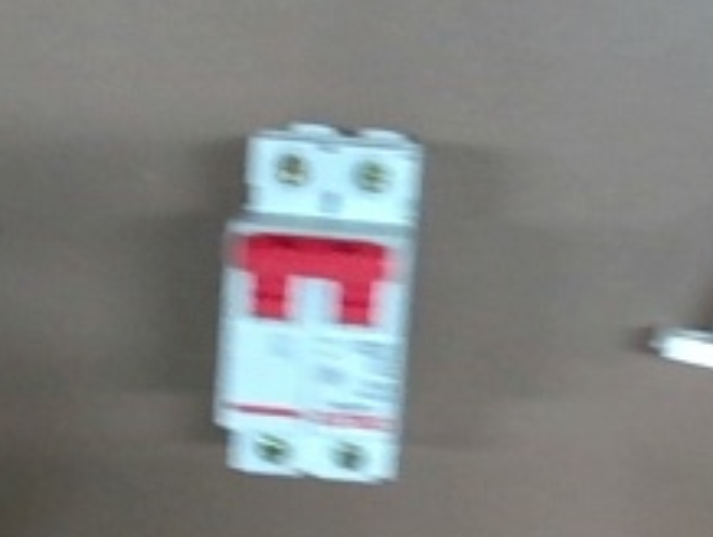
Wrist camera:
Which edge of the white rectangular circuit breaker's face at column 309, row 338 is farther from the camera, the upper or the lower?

The lower edge.

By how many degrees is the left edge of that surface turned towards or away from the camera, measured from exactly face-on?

Away from the camera by 6°.

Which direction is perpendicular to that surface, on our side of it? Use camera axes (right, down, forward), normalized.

[-0.07, 0.27, -0.96]

